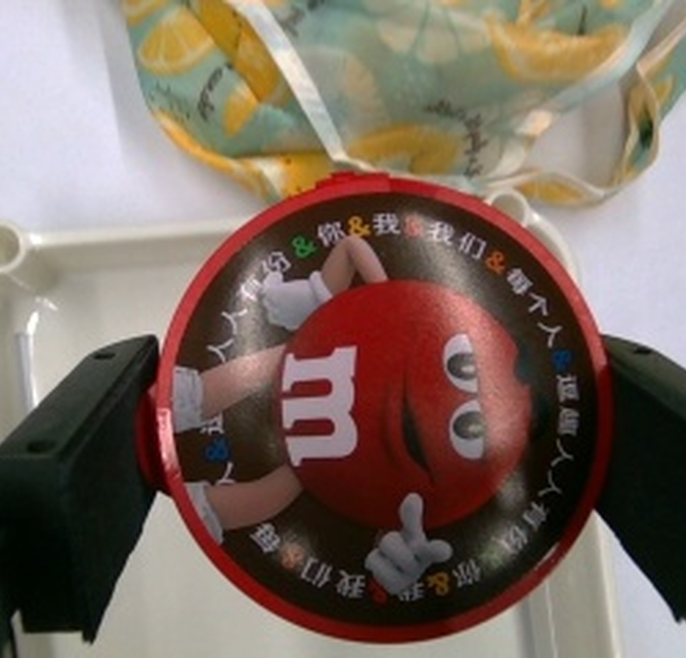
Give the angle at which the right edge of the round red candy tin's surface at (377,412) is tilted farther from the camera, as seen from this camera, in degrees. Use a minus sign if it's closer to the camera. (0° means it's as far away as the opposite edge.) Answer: 8
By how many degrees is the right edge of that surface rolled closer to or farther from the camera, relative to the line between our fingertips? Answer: 1° farther
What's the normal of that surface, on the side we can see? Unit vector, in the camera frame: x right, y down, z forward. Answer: [0.08, -0.02, -1.00]
